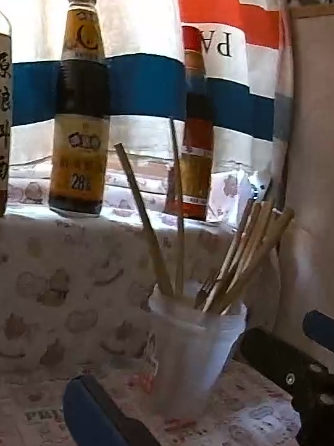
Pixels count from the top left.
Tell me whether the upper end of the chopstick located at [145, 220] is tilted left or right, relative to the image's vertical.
Left.
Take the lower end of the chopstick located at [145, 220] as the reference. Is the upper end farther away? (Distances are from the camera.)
Nope.
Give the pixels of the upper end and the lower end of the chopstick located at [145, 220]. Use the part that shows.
[117, 144] and [167, 298]
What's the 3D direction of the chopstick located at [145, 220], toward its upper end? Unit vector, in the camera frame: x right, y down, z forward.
[-0.30, -0.93, -0.21]
